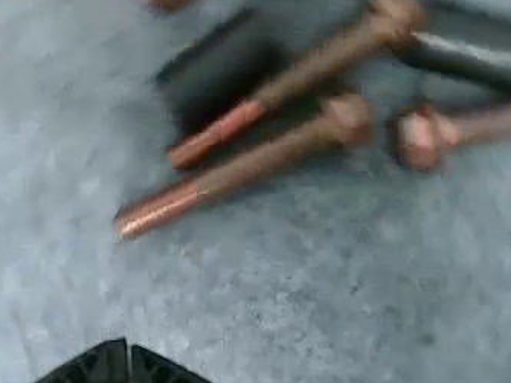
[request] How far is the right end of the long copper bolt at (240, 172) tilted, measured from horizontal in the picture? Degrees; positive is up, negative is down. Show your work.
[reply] Ends: right (371, 110); left (116, 229)
Result: 25
